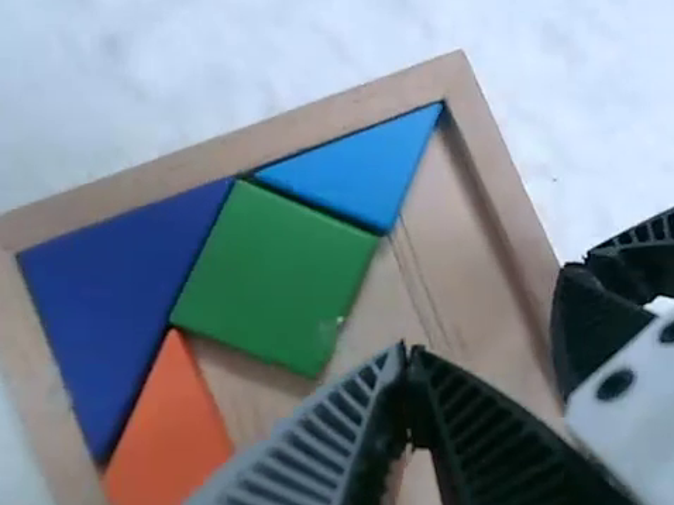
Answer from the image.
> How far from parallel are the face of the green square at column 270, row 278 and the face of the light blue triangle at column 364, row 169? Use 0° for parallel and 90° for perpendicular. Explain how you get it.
Normal (right, down, forward): [-0.05, -0.10, -0.99]
Other normal: [-0.01, -0.17, -0.99]
Result: 5 deg
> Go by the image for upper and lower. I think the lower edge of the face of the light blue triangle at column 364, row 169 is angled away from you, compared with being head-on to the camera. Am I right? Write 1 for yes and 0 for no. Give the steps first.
Normal (right, down, forward): [-0.01, -0.17, -0.99]
Result: 0
